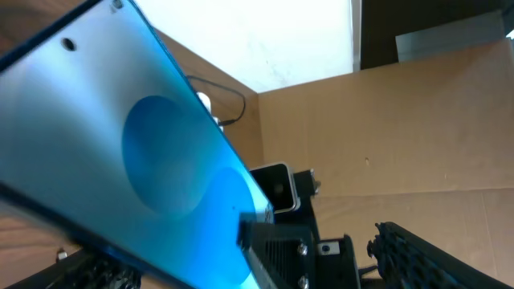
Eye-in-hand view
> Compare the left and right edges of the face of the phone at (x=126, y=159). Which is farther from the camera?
Right.
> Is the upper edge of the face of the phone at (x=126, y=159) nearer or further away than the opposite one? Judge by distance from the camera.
Further away.
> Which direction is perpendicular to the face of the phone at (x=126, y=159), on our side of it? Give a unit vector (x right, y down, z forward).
x=0.93, y=-0.19, z=-0.32
